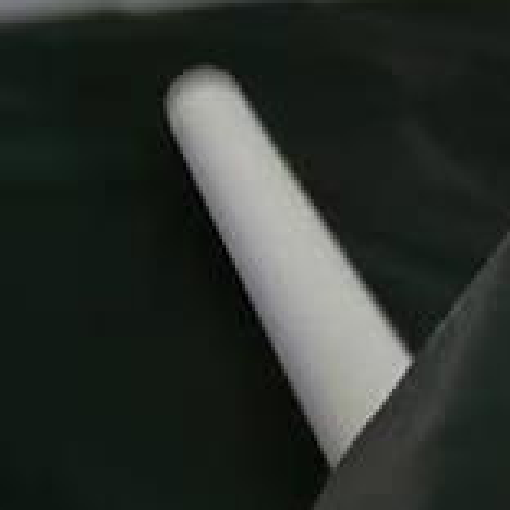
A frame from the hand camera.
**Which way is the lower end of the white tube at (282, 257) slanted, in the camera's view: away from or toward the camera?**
toward

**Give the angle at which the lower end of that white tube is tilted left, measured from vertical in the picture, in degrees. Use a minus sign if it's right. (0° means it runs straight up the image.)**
-26

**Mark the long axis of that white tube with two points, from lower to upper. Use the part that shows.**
(372, 441) and (192, 70)

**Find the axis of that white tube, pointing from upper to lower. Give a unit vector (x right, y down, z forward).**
[0.25, 0.56, -0.79]

